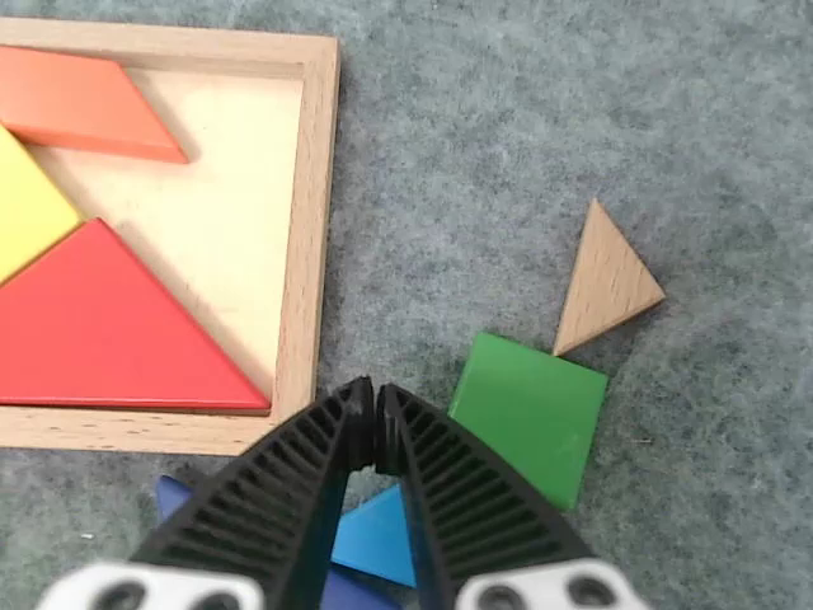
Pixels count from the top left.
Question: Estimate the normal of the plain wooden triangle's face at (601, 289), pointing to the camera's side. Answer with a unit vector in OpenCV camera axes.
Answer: (-0.02, -0.28, -0.96)

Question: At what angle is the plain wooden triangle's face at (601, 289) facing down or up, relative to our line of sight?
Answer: up by 19 degrees

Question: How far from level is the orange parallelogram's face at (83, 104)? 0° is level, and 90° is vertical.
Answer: 1 degree

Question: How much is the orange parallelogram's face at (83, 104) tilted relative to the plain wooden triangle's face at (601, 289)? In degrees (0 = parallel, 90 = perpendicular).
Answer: 4 degrees

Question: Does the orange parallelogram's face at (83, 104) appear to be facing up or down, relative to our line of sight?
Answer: up

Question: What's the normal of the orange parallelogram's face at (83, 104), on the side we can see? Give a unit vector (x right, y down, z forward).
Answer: (0.05, -0.25, -0.97)

